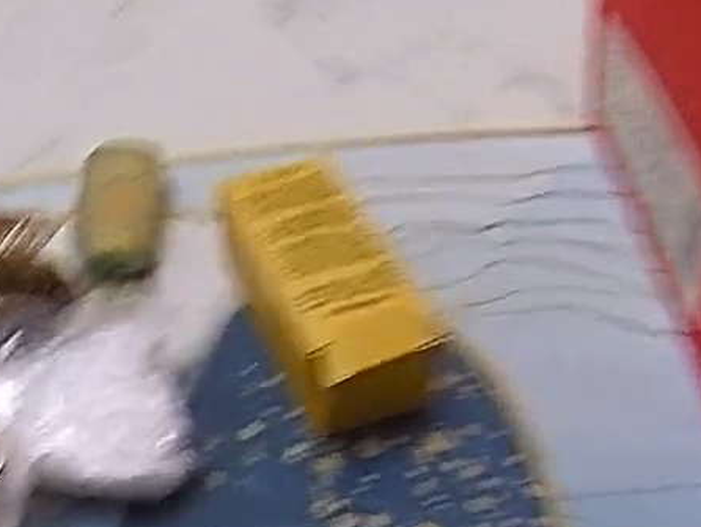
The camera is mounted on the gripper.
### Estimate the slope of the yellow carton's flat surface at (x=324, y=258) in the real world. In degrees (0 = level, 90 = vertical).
3 degrees

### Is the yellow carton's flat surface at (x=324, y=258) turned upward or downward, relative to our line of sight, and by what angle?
49 degrees upward

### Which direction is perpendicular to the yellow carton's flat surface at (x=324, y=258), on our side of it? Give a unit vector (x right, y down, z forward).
(-0.05, -0.75, -0.66)

